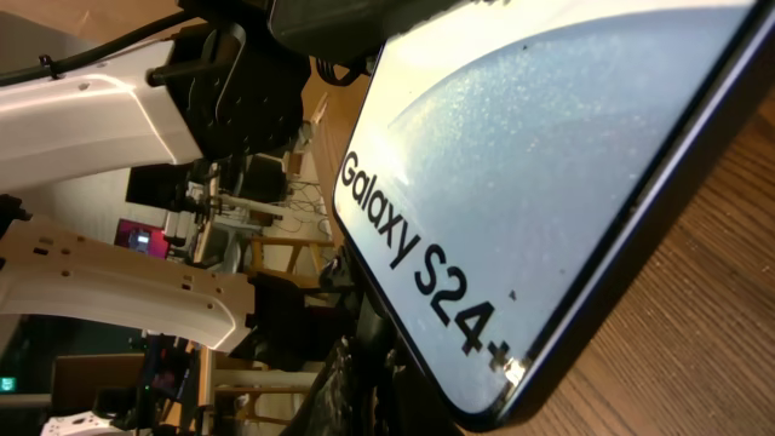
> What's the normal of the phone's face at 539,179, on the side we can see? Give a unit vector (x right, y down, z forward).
[-0.83, -0.16, -0.53]
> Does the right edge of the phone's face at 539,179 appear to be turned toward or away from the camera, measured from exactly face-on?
toward the camera
